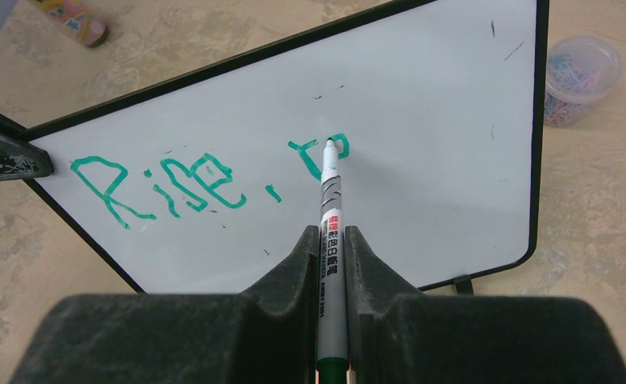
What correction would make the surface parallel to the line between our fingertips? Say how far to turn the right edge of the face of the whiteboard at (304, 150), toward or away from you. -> Turn it toward me by 2°.
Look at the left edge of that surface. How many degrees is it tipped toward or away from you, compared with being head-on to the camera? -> Away from me by 3°.
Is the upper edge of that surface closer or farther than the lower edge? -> Closer.
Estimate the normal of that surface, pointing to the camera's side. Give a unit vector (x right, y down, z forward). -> [-0.02, 0.58, -0.82]
